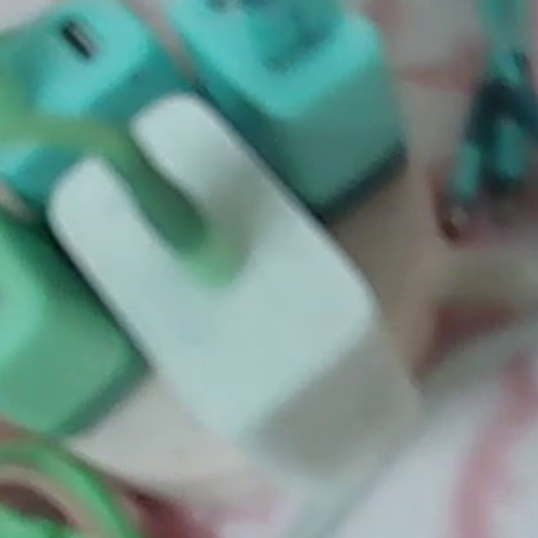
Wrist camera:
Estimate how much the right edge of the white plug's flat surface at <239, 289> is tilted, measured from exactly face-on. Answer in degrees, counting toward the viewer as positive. 15
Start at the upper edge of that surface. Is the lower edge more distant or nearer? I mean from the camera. nearer
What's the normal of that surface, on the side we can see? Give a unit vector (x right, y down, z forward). [-0.22, -0.28, -0.93]
